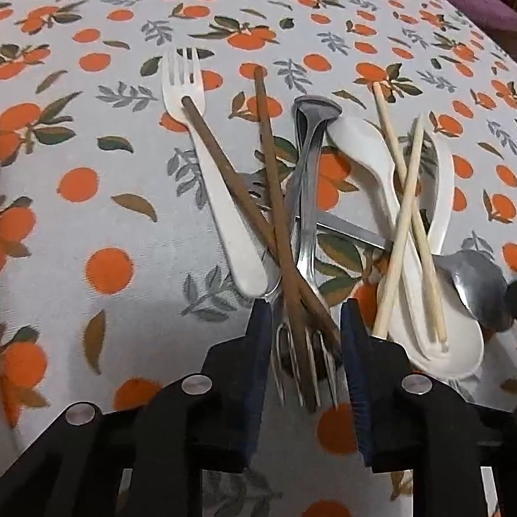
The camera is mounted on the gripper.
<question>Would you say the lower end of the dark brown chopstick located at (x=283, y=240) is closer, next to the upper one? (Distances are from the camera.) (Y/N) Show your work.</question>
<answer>Ends: lower (x=312, y=412); upper (x=257, y=67)
Axis, upper to lower (right, down, forward): x=0.11, y=0.88, z=-0.46
Result: Y</answer>
